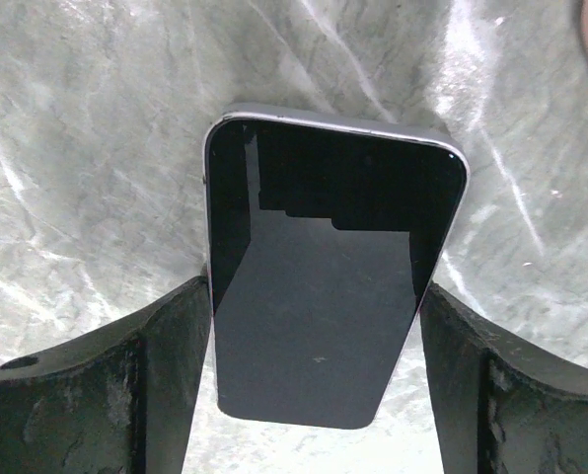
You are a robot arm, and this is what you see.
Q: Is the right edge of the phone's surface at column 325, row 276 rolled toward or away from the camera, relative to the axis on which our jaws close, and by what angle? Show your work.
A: Normal (right, down, forward): x=-0.06, y=0.61, z=-0.79
Line between the fingertips: x=0.99, y=0.01, z=-0.10
Result: Away by 1 deg.
